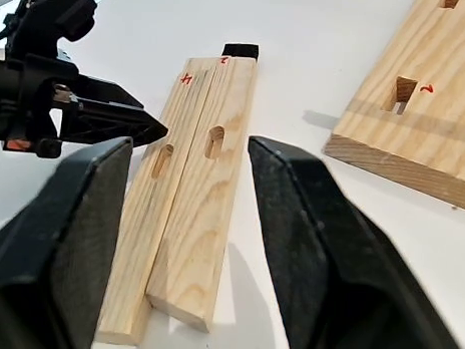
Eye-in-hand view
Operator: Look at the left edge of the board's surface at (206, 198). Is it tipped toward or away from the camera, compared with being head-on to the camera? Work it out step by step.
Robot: Normal (right, down, forward): [-0.10, -0.53, -0.84]
Result: away from the camera
